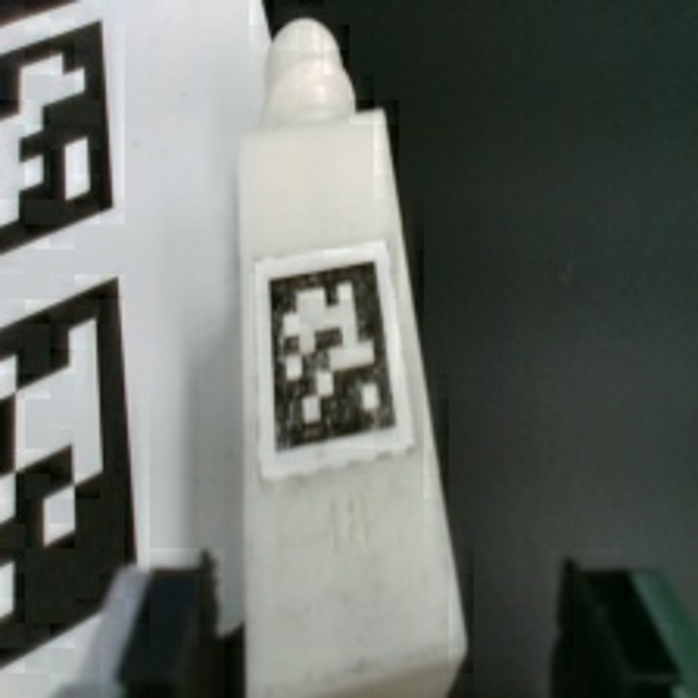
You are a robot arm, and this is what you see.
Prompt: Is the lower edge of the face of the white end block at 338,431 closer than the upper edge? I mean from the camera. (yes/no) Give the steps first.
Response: Normal (right, down, forward): x=0.01, y=-0.57, z=-0.82
Result: Yes.

